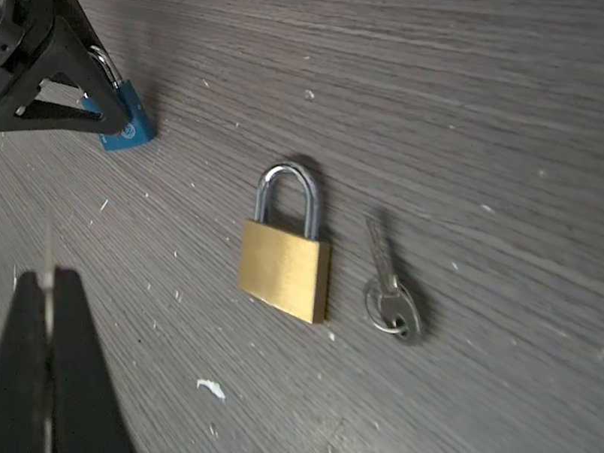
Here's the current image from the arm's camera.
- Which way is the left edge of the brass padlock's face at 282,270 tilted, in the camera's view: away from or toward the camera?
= away
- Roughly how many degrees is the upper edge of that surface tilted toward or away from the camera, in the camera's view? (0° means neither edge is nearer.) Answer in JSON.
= {"direction": "away", "degrees": 1}
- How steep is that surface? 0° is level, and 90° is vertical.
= 1°
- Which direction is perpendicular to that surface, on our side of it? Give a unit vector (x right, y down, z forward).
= x=-0.57, y=-0.05, z=-0.82
